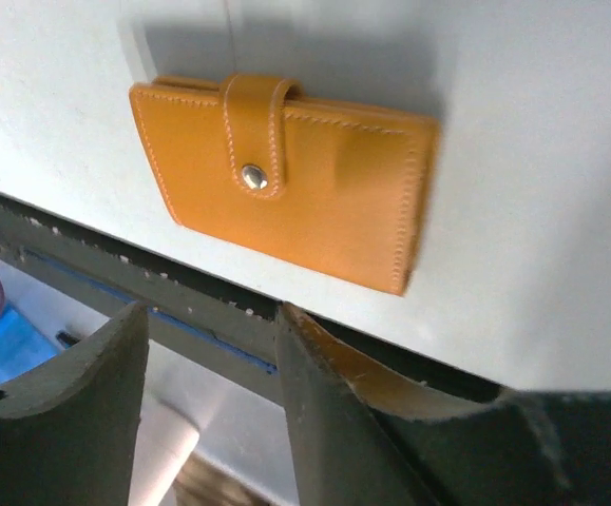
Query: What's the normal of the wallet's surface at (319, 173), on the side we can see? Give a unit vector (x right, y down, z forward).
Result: x=-0.42, y=0.69, z=-0.60
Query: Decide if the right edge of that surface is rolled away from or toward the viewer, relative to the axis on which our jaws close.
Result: toward
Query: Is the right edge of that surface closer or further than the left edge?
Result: closer
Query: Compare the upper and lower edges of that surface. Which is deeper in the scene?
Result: lower
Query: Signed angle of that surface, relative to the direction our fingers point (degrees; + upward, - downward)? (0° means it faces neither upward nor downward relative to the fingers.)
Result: -3
